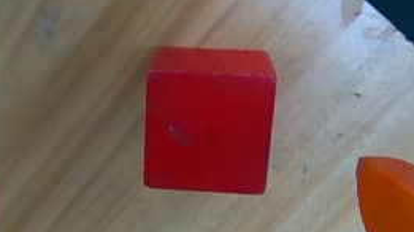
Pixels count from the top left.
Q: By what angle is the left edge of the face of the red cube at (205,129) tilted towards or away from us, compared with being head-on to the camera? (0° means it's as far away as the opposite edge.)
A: 2 degrees away from us.
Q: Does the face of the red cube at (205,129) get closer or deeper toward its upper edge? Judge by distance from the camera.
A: Closer.
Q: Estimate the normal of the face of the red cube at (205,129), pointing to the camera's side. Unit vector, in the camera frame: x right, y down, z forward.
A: (-0.03, 0.28, -0.96)
